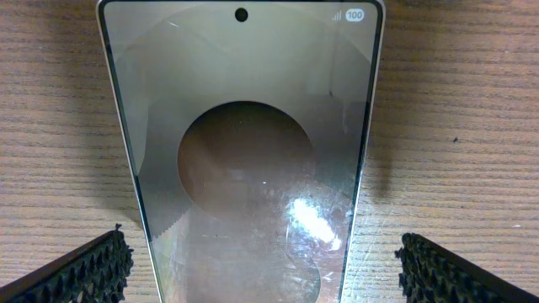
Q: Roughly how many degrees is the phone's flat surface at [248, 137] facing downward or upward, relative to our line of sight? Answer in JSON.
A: {"direction": "down", "degrees": 21}
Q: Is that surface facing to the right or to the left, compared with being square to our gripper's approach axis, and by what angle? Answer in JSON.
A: {"direction": "right", "degrees": 2}
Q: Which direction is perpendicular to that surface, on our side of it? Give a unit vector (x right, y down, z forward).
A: x=0.02, y=0.40, z=-0.92
